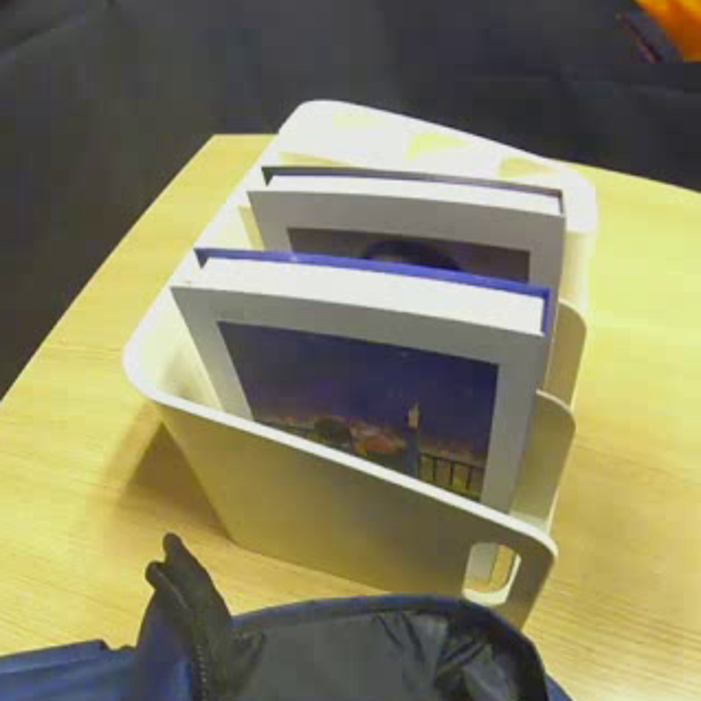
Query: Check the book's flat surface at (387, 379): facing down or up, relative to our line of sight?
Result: down
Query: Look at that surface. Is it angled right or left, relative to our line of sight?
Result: left
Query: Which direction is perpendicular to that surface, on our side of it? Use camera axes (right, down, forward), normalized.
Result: [-0.32, 0.68, -0.66]
